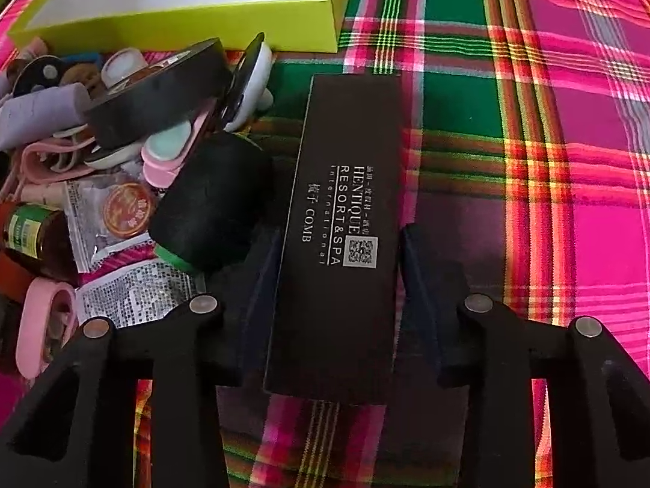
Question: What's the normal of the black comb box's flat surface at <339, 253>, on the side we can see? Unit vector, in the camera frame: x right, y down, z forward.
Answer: (-0.10, -0.30, -0.95)

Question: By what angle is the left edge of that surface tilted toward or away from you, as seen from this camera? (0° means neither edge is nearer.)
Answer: Away from me by 4°

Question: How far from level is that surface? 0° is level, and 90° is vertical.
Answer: 2°

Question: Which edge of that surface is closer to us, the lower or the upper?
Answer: The lower edge

